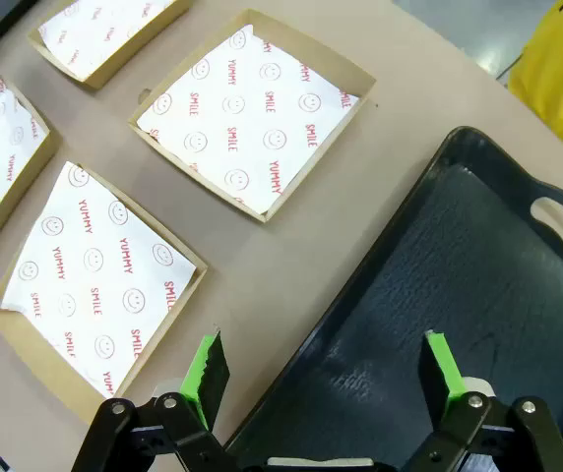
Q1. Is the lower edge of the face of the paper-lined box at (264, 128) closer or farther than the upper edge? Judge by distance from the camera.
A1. closer

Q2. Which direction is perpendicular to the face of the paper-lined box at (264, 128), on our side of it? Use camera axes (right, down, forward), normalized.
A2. (0.05, -0.18, -0.98)

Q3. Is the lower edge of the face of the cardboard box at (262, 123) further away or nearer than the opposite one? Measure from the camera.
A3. nearer

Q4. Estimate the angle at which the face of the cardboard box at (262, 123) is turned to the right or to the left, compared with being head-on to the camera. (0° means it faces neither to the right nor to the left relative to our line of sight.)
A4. 0 deg

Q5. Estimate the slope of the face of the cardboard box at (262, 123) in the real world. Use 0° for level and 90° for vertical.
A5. 1 deg

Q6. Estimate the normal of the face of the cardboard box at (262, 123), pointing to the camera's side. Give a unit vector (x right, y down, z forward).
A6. (0.05, -0.18, -0.98)

